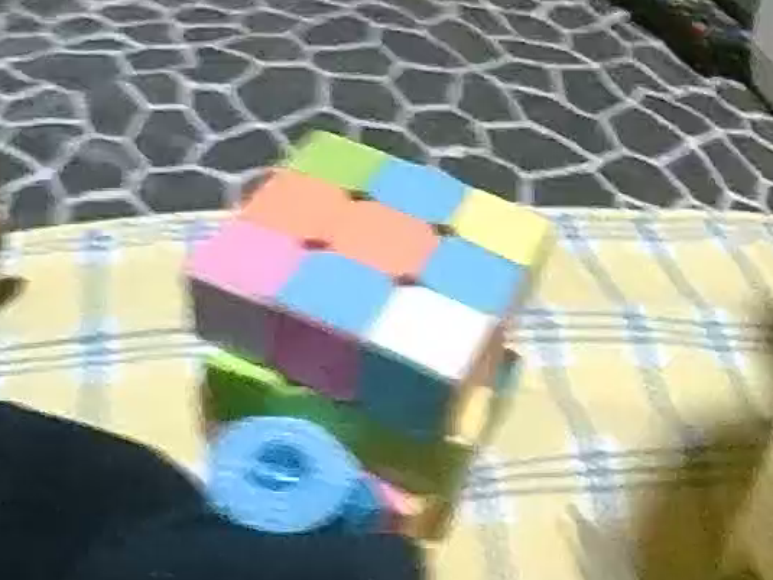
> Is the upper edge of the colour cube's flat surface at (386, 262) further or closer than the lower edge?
Further.
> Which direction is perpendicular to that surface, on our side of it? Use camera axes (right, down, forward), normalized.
x=0.10, y=-0.73, z=-0.67
